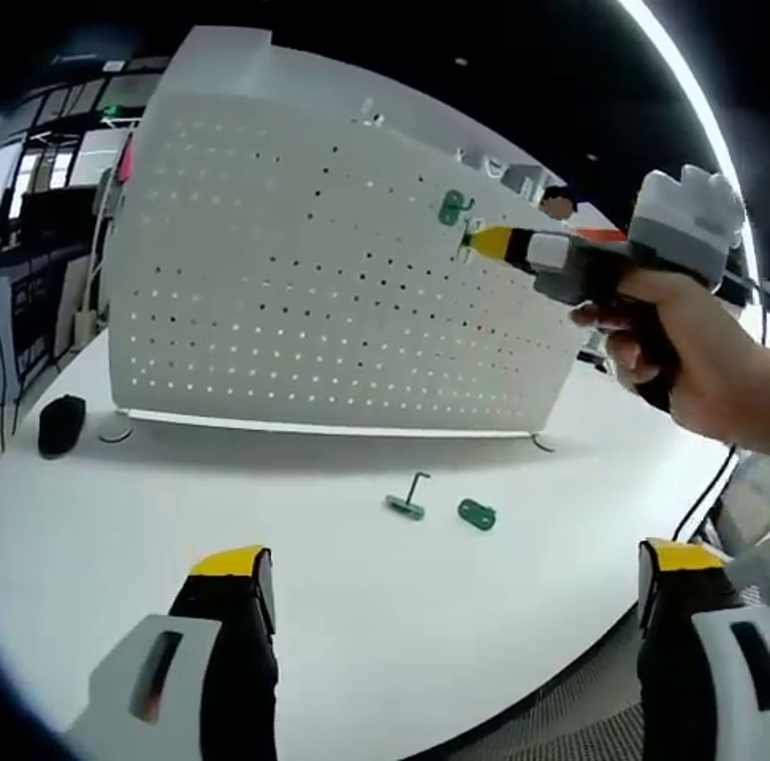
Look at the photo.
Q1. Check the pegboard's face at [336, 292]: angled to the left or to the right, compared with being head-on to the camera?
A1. right

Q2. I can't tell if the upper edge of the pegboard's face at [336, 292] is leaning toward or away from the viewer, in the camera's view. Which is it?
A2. toward

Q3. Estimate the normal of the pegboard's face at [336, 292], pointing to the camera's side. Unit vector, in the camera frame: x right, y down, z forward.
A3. [0.32, 0.43, -0.84]

